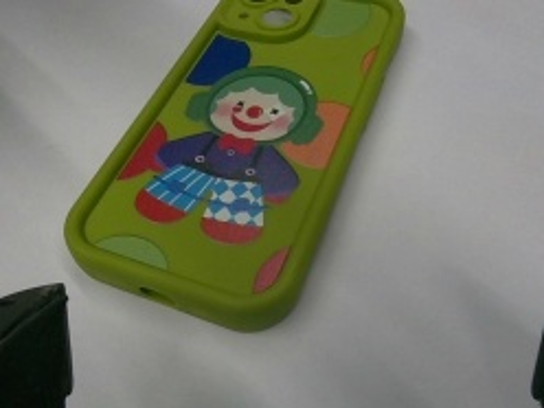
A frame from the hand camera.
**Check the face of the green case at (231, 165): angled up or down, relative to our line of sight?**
up

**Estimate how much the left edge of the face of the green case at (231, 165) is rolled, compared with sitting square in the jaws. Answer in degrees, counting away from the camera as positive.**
6

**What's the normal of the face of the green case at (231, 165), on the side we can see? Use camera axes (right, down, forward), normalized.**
(-0.06, -0.60, -0.80)

